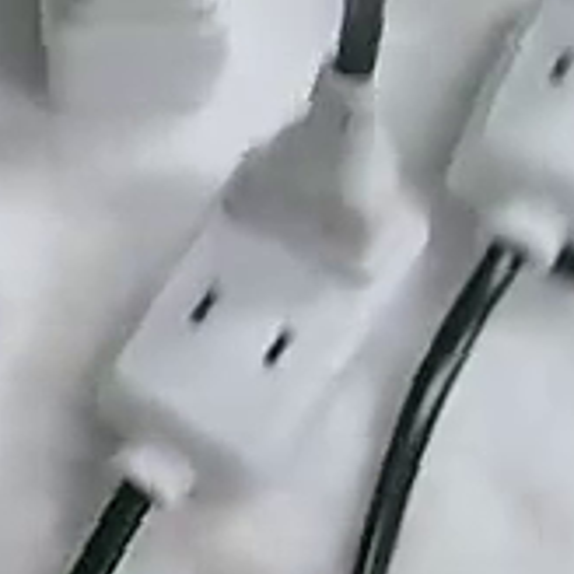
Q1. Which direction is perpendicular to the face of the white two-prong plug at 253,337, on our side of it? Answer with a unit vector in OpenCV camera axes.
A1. [0.21, -0.37, -0.90]

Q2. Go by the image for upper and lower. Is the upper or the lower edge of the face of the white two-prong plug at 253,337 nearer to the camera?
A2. lower

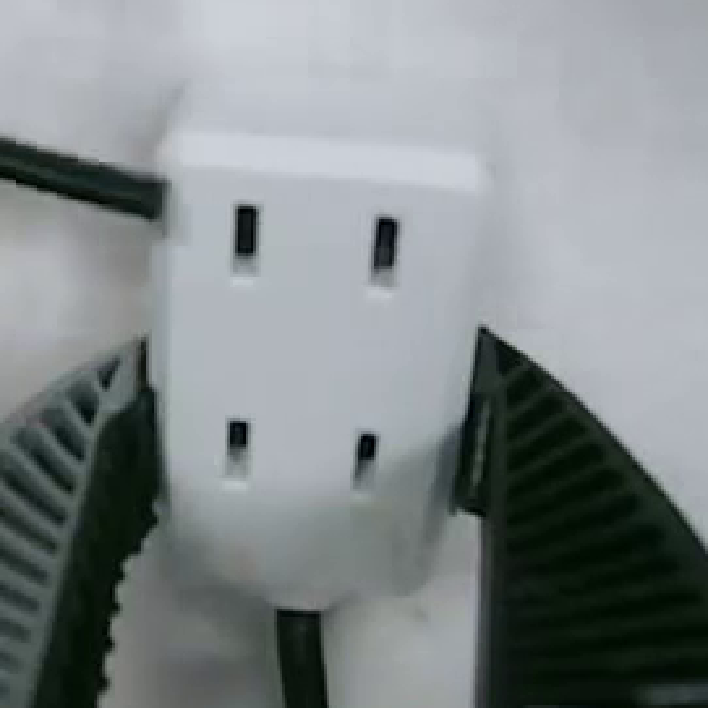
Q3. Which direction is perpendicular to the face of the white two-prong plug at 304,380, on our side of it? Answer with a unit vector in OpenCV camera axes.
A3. [-0.01, 0.52, -0.86]

